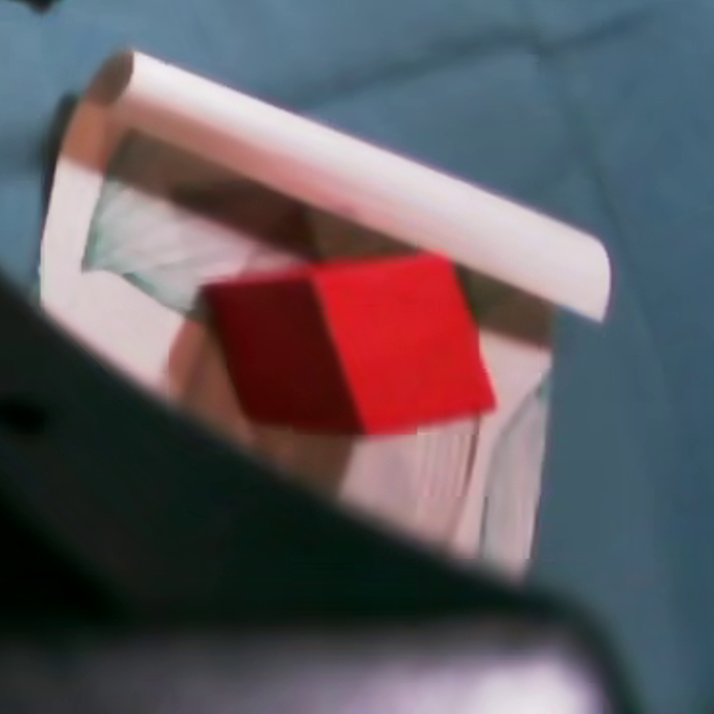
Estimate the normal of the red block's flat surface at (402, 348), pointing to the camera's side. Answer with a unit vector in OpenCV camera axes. x=0.63, y=0.00, z=-0.77
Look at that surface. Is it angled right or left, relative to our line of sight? right
